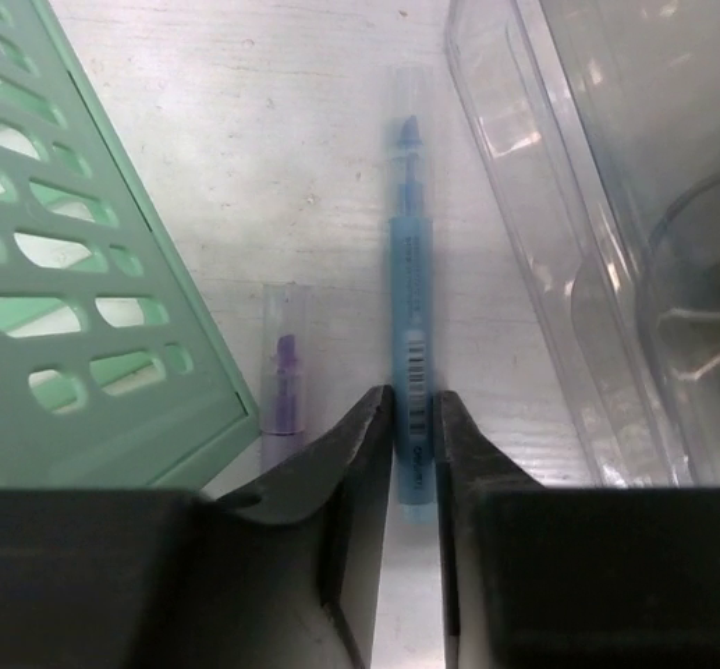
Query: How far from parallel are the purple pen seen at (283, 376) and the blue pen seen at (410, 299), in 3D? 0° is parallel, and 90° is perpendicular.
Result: 6 degrees.
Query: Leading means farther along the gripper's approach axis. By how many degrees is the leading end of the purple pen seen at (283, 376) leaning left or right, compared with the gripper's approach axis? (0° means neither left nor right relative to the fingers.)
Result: Left by 1 degree.
